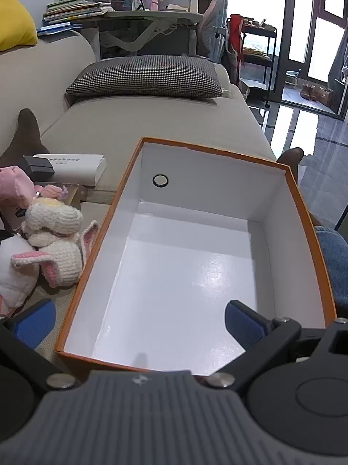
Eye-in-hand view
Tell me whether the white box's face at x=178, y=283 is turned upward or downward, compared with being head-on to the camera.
up

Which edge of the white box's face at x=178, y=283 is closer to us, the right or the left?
left

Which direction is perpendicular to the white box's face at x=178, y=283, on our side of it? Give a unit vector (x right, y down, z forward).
[0.10, -0.68, -0.73]

